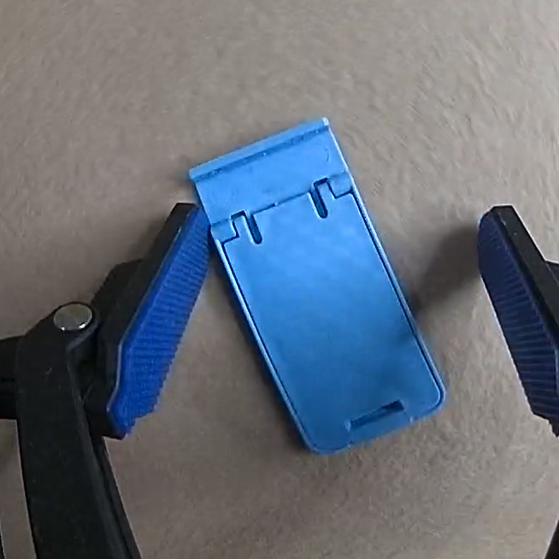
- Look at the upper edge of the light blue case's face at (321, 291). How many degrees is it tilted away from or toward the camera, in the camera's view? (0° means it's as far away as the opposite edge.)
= 7 deg toward.
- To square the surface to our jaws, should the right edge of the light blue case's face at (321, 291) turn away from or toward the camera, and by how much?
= Turn it 2 deg toward the camera.
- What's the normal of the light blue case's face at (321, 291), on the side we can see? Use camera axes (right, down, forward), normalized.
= (-0.08, 0.09, -0.99)
